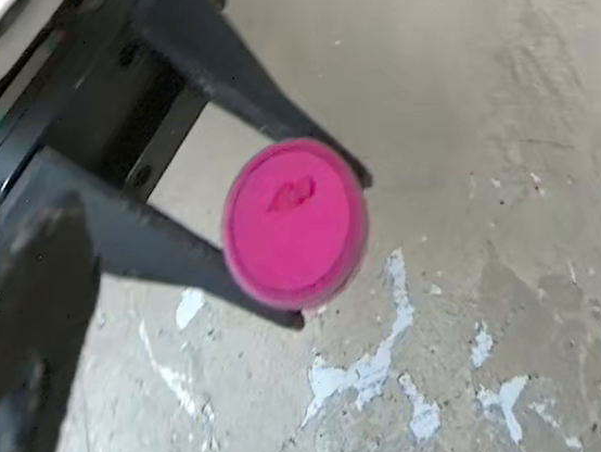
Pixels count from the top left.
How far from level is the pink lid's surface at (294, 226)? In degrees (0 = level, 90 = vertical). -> 10°
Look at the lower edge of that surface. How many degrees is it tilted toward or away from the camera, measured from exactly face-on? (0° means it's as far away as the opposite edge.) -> 7° toward
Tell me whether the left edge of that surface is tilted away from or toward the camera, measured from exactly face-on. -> Away
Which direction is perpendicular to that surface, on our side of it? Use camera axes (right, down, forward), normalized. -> x=-0.22, y=-0.12, z=-0.97
